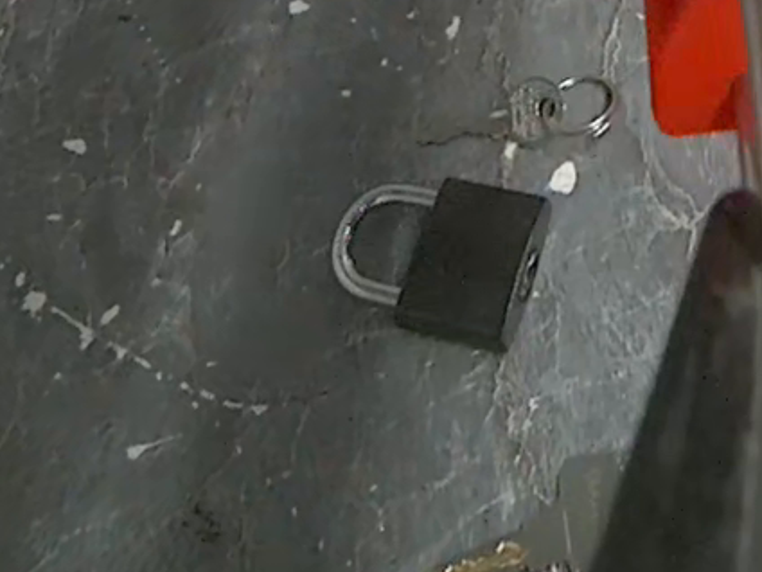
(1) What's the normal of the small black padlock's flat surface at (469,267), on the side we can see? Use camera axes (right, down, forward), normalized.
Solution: (-0.31, -0.36, -0.88)
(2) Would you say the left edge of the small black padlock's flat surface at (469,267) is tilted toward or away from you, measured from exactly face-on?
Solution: away
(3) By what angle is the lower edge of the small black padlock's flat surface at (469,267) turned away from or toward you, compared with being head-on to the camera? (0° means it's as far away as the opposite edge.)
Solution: 22 degrees toward
